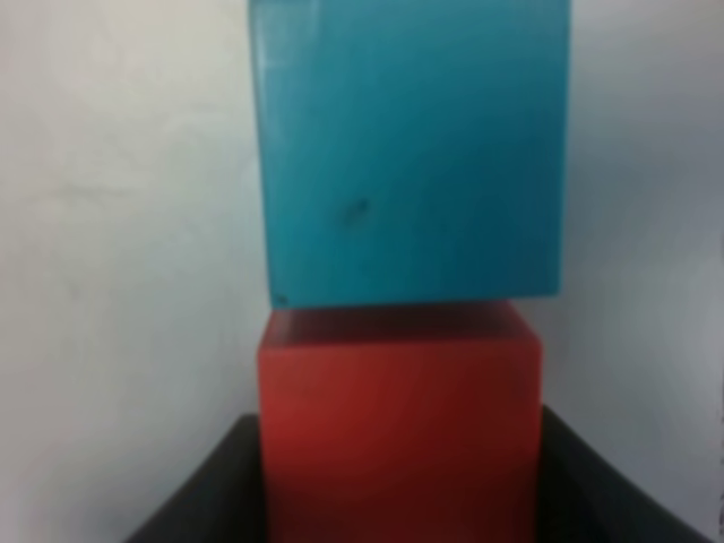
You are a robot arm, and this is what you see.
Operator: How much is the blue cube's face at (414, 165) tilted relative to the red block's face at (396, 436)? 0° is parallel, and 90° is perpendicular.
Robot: 1 degree
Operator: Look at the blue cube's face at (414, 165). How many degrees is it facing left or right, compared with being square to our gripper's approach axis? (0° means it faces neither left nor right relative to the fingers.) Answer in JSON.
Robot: {"direction": "right", "degrees": 3}
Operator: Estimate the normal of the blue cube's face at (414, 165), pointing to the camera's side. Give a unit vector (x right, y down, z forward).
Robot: [0.06, 0.22, -0.97]
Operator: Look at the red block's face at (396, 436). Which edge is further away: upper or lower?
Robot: Lower
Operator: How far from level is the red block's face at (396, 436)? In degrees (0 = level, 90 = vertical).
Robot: 3 degrees
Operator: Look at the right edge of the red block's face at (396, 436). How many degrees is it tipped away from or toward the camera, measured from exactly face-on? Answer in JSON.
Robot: {"direction": "away", "degrees": 5}
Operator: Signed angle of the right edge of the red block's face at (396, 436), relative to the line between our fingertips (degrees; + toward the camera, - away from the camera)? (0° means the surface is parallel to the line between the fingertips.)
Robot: -2
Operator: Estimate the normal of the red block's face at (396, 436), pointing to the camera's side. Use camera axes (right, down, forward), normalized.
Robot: [0.03, 0.22, -0.98]
